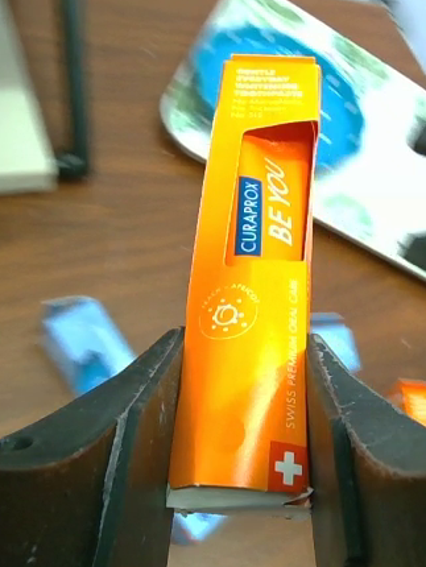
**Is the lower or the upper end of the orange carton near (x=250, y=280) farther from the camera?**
The upper end

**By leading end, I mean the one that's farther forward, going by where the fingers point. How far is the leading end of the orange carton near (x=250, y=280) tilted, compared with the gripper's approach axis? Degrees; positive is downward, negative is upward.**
-8

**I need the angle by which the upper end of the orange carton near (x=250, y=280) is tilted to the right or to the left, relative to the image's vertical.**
To the right by 3 degrees

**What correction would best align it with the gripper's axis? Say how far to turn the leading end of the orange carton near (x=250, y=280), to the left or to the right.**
Turn it to the left by 2 degrees

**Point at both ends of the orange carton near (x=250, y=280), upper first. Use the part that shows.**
(x=263, y=53) and (x=237, y=514)

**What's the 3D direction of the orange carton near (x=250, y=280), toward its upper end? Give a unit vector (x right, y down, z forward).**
[0.09, -0.85, 0.52]

